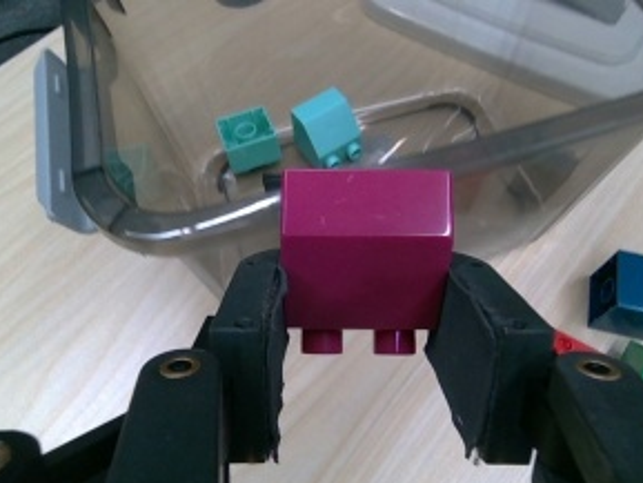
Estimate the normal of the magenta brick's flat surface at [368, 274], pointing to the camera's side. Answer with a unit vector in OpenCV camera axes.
(-0.03, 0.31, -0.95)
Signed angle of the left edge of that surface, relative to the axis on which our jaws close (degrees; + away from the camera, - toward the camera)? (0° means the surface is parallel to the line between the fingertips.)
2
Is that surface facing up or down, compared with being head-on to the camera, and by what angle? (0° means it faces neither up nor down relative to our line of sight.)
Down by 22°.
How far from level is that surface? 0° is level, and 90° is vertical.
47°.
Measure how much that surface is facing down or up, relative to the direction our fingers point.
Down by 4°.
